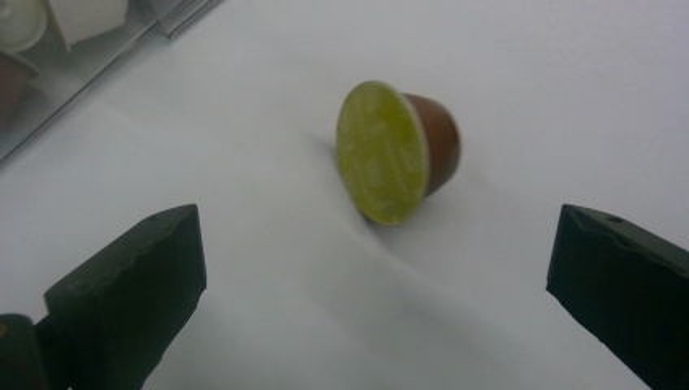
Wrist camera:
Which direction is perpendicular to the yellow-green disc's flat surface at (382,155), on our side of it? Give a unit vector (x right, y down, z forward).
[-0.77, 0.18, -0.61]

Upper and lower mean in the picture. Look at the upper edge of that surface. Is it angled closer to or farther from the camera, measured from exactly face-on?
Closer

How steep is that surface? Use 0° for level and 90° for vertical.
65°

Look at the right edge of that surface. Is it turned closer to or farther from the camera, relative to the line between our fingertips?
Closer

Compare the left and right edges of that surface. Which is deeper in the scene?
Left

